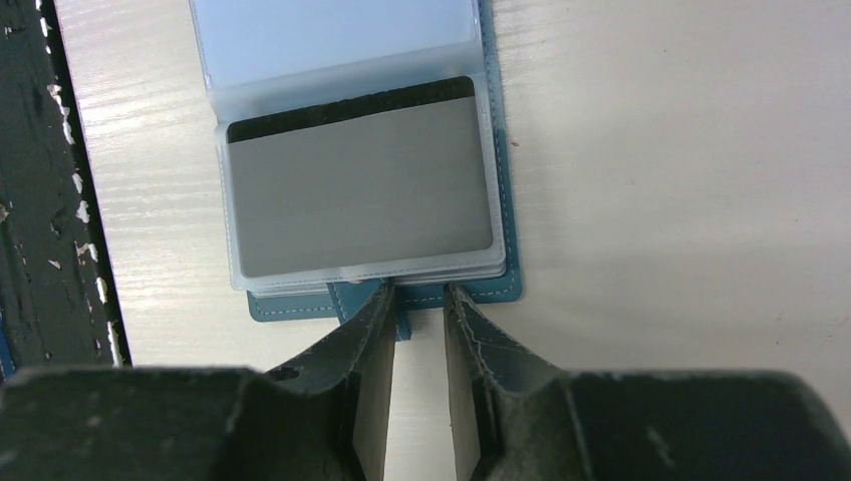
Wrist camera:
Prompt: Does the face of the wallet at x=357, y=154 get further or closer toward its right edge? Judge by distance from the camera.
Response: Closer.

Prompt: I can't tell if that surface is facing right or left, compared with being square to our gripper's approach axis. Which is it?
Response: Left.

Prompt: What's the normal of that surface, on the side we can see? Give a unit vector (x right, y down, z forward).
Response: x=-0.19, y=0.13, z=-0.97

